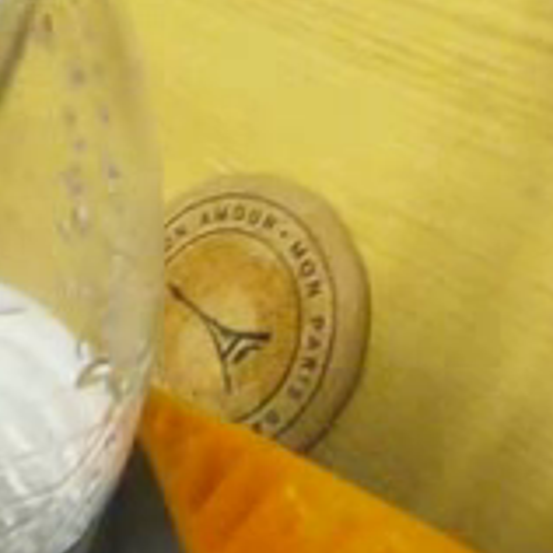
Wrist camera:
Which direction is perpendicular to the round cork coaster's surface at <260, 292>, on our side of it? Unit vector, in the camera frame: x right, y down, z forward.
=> (-0.68, -0.14, -0.72)
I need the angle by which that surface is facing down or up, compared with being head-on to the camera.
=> Up by 11 degrees.
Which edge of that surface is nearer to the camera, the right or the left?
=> Right.
